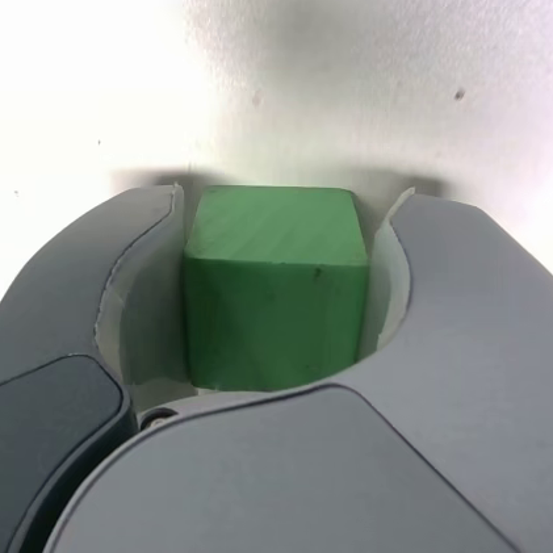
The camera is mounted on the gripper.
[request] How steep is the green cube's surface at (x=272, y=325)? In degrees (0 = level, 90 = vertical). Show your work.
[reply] Normal (right, down, forward): (0.00, 0.46, -0.89)
Up: (-0.02, 0.55, -0.83)
Result: 6°
